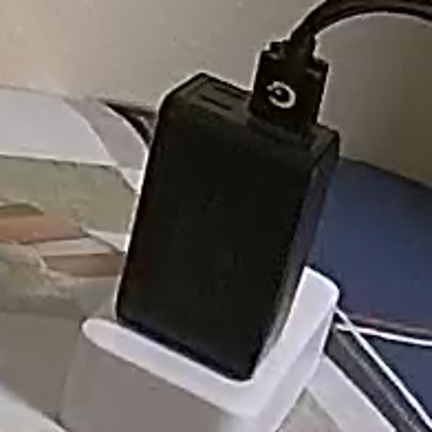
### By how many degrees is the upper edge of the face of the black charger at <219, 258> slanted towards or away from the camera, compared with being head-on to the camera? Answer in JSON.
{"direction": "towards", "degrees": 21}

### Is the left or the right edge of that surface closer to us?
Right.

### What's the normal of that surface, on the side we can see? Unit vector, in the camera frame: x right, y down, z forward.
[-0.21, 0.32, -0.93]

